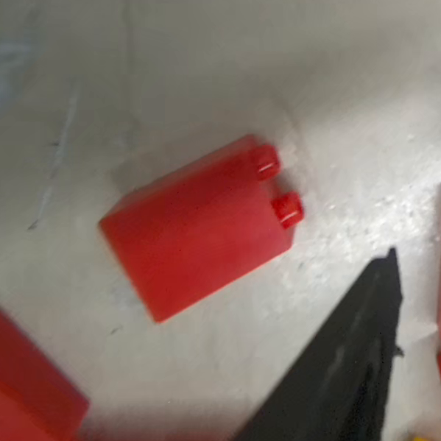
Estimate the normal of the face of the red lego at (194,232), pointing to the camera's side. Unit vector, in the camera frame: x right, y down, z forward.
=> x=-0.19, y=0.40, z=-0.90
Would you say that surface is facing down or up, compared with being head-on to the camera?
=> down
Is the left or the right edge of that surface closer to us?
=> the right edge
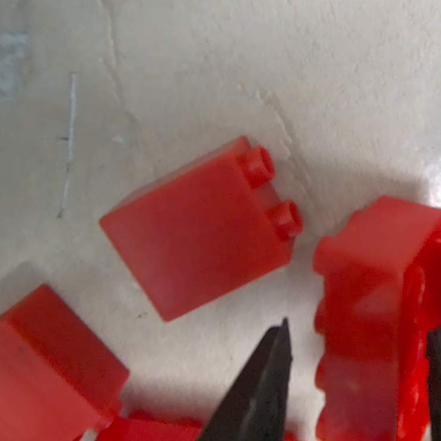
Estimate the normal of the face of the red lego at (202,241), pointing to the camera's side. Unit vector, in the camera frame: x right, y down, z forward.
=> x=-0.27, y=0.44, z=-0.86
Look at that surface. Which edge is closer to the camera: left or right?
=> the right edge
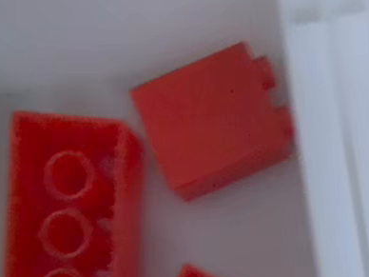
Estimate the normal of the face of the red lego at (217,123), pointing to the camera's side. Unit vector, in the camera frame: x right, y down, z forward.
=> x=-0.25, y=-0.27, z=-0.93
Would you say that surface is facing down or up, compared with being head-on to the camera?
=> up
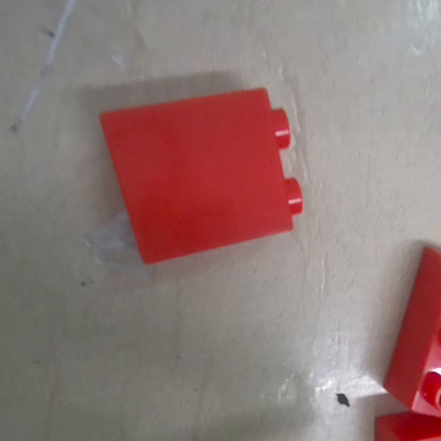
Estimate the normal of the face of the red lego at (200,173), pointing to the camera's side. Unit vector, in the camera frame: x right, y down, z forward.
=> x=0.05, y=-0.02, z=-1.00
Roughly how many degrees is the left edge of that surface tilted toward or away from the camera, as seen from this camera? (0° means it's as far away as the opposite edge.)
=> toward the camera by 1 degree
